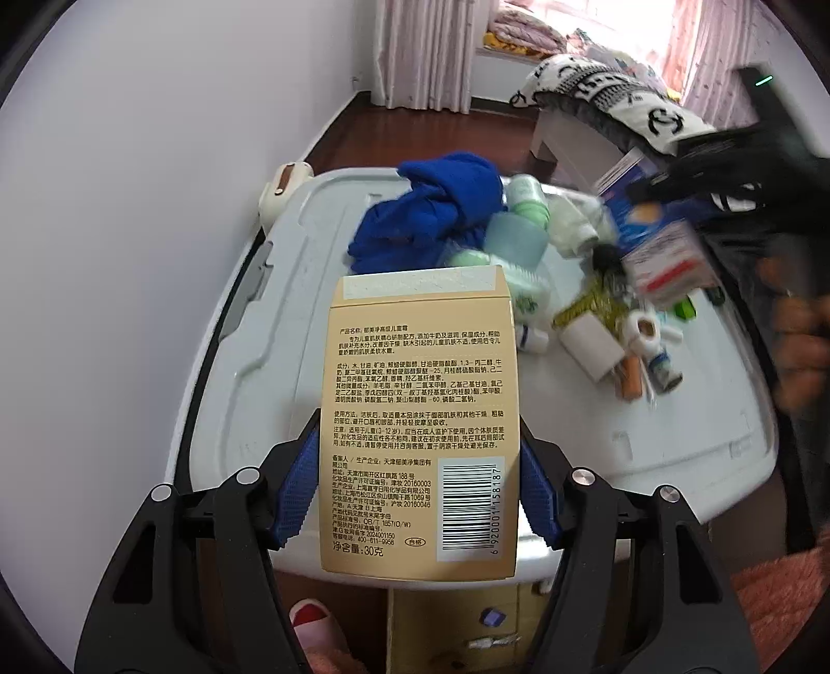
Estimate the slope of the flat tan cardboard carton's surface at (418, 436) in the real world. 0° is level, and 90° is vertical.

19°

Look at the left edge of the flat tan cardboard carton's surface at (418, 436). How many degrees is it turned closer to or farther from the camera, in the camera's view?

farther by 8°

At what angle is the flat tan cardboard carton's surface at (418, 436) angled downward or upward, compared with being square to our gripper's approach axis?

up by 34°

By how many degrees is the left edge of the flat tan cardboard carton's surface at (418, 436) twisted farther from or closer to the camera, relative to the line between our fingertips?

farther by 9°

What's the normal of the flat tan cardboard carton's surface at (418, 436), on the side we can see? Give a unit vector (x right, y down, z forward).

x=-0.15, y=-0.33, z=-0.93

